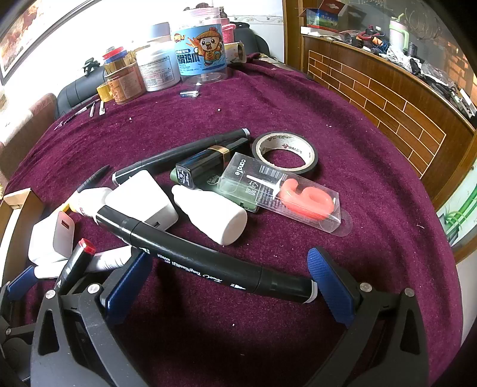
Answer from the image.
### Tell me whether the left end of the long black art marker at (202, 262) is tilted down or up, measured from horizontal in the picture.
up

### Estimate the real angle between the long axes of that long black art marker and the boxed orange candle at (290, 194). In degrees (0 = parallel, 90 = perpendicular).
8°

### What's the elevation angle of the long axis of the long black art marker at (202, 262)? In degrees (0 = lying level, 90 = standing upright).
12°

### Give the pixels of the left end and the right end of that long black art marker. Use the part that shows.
(98, 211) and (314, 293)

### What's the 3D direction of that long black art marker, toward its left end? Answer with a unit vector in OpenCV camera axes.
x=-0.95, y=-0.32, z=0.04

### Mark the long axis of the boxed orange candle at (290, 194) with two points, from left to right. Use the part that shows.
(224, 167) and (354, 224)

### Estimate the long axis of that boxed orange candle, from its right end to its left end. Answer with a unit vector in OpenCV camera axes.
x=-0.91, y=-0.39, z=0.15

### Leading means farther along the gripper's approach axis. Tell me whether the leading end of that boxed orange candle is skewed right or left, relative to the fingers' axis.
left

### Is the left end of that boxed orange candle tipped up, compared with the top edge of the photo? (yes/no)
yes

